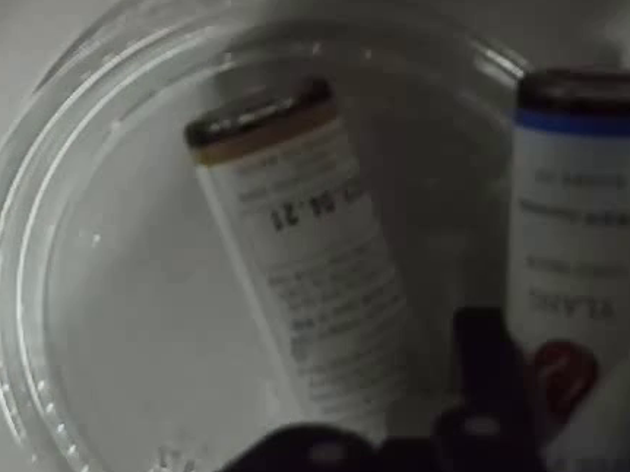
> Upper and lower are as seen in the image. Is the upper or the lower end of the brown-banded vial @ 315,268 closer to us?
upper
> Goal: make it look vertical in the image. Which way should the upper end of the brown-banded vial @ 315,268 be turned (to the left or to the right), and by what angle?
turn it right by 19 degrees
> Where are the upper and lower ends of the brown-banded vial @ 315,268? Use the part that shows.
254,94 and 374,440
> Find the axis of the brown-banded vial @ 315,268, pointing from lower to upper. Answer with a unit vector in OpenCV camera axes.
[-0.31, -0.92, -0.25]
